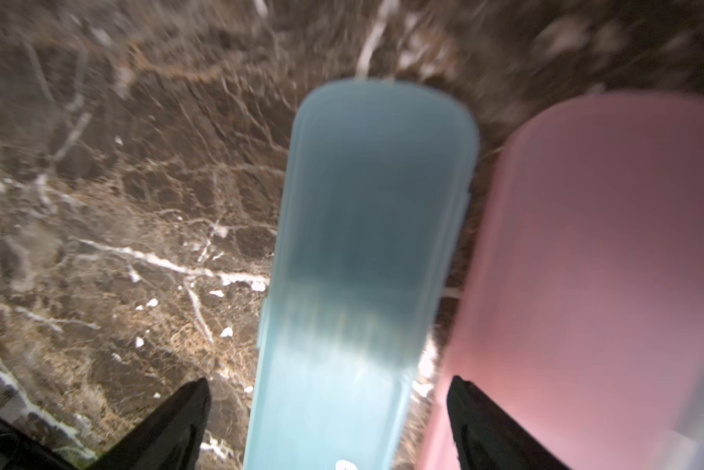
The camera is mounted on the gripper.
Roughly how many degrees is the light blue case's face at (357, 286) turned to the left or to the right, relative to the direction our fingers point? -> To the left by 14°.
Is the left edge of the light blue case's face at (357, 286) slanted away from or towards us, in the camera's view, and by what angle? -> Away from us by 8°.
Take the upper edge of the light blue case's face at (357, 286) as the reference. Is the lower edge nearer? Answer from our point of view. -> No.
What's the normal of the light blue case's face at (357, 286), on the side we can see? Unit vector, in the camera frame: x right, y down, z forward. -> x=-0.15, y=0.13, z=-0.98
